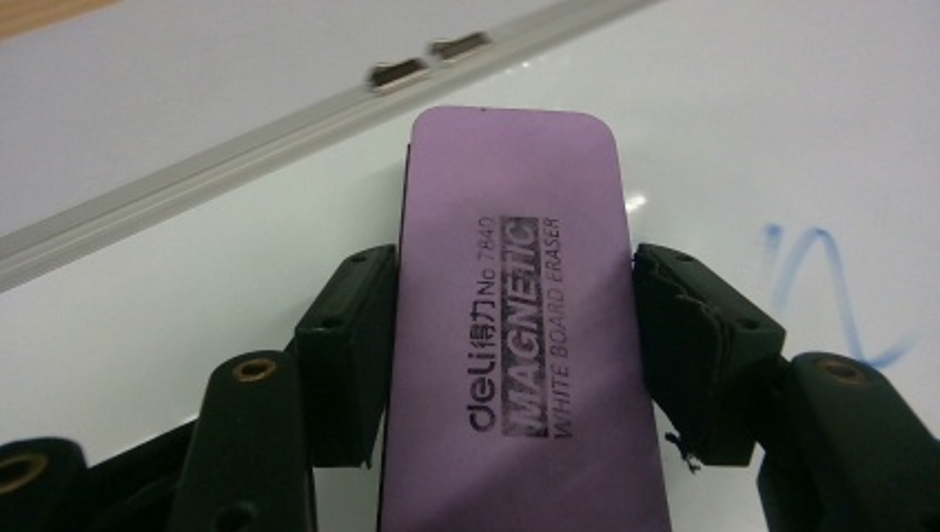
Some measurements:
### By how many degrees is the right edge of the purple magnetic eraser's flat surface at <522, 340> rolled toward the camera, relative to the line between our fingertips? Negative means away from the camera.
-2

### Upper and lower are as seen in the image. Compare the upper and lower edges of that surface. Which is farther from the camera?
The upper edge

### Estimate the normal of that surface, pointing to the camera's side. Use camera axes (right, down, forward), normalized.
x=0.04, y=-0.42, z=-0.91

